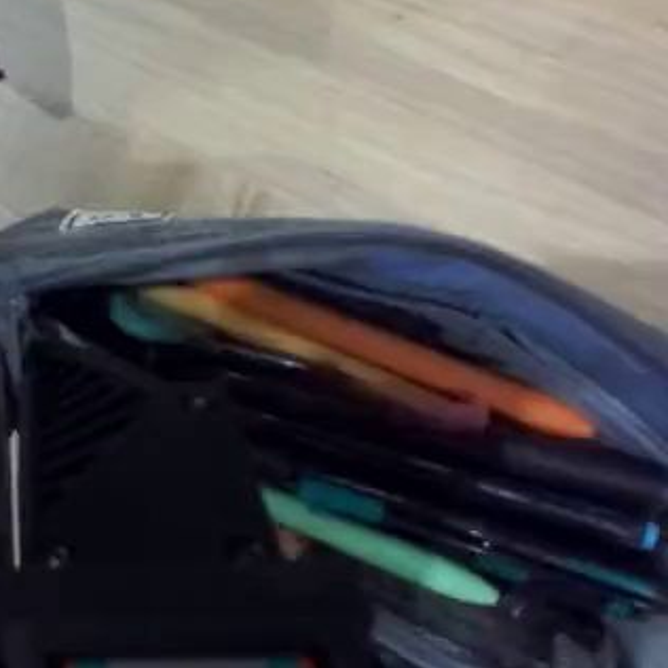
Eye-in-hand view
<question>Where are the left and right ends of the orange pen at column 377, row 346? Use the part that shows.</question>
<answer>column 200, row 277 and column 595, row 432</answer>
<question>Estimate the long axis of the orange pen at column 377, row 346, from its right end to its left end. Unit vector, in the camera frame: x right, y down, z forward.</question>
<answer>x=-0.92, y=-0.39, z=0.01</answer>
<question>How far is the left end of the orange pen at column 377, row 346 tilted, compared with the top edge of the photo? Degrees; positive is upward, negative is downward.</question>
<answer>22</answer>
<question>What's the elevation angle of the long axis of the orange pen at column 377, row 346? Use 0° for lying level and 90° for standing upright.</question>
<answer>0°</answer>
